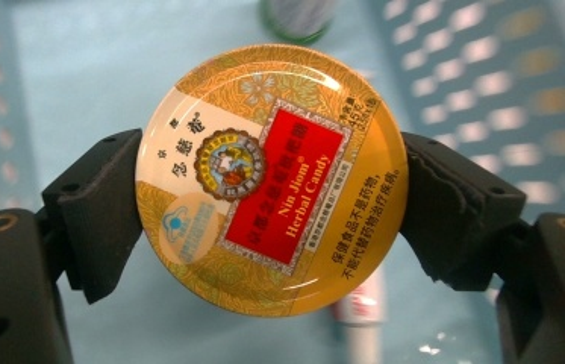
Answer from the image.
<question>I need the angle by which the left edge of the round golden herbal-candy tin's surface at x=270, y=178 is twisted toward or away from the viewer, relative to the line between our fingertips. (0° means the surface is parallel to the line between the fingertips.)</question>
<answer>0 deg</answer>
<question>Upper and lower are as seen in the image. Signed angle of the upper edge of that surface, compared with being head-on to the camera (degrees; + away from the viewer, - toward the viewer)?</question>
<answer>-3</answer>
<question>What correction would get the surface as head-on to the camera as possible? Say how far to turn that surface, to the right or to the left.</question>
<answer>turn it 5 deg left</answer>
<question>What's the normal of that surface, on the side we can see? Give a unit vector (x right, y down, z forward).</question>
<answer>x=0.12, y=0.07, z=-0.99</answer>
